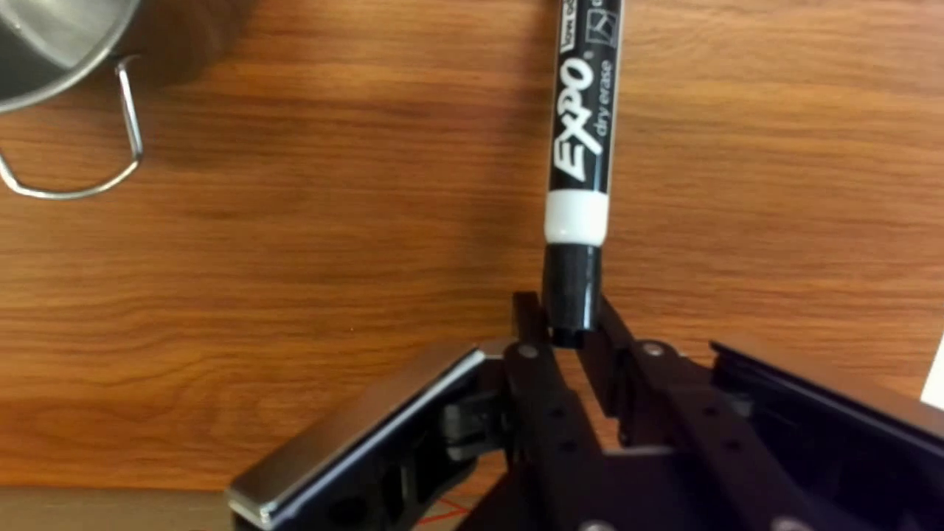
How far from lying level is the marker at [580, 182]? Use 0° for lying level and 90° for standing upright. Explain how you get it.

Ends: upper [597, 0]; lower [565, 347]
Axis, lower to upper (right, down, forward): x=0.08, y=-0.99, z=-0.07
Up: x=0.03, y=0.32, z=-0.95
Result: 14°

